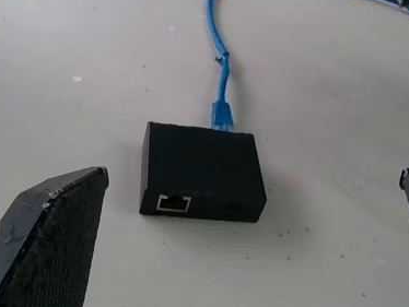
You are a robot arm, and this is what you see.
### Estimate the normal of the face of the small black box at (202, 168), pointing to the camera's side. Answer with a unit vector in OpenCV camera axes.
x=0.27, y=-0.67, z=-0.69

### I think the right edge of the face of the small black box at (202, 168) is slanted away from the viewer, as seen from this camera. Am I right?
Yes

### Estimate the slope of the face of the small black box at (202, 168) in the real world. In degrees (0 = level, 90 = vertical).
3 deg

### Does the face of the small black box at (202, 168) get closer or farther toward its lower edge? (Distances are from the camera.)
Closer

